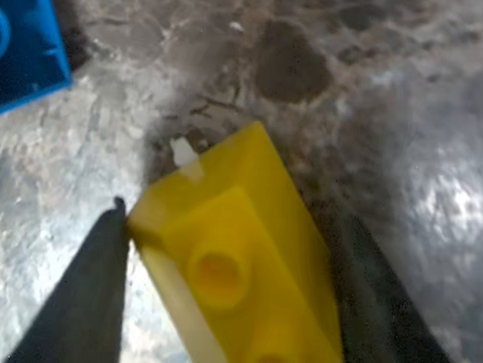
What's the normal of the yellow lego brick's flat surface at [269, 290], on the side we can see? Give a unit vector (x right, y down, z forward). x=-0.01, y=0.23, z=-0.97
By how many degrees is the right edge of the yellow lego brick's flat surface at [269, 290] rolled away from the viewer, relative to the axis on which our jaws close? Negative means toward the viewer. -2
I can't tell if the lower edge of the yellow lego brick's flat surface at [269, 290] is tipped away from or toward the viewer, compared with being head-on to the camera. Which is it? Away from the viewer
